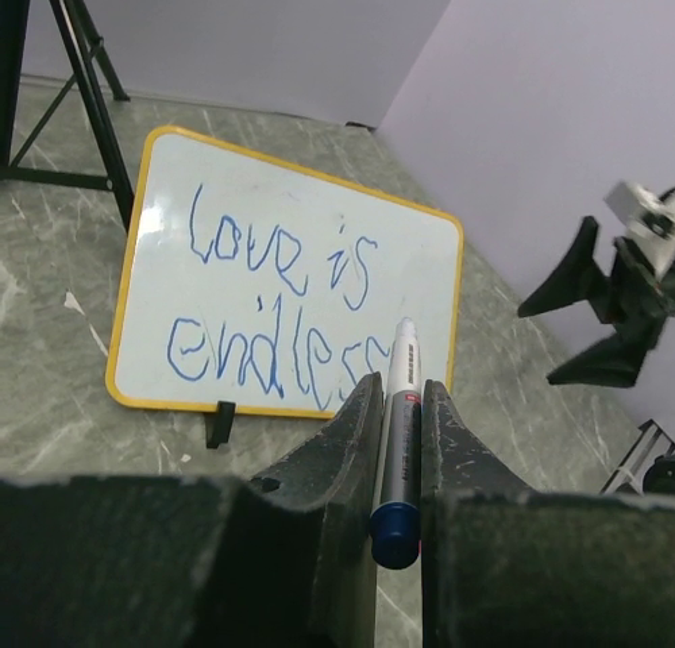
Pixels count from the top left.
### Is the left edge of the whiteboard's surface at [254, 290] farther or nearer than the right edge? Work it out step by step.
Normal (right, down, forward): (0.43, -0.03, -0.90)
Result: nearer

